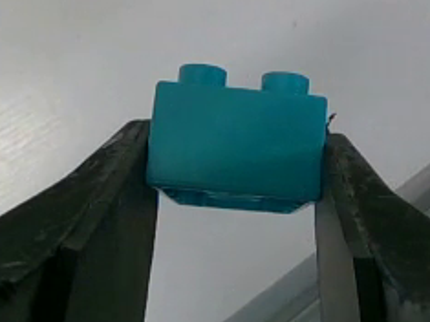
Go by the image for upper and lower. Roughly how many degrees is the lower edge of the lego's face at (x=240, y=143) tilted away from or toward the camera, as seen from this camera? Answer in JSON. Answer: {"direction": "toward", "degrees": 4}
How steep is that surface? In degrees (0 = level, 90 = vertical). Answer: 15 degrees.
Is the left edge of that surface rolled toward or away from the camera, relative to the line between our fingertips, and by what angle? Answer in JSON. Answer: {"direction": "toward", "degrees": 1}
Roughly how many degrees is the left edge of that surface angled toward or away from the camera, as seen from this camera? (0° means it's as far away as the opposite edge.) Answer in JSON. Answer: {"direction": "away", "degrees": 1}
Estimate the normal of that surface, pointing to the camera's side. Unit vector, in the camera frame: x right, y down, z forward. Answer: x=-0.05, y=-0.04, z=-1.00
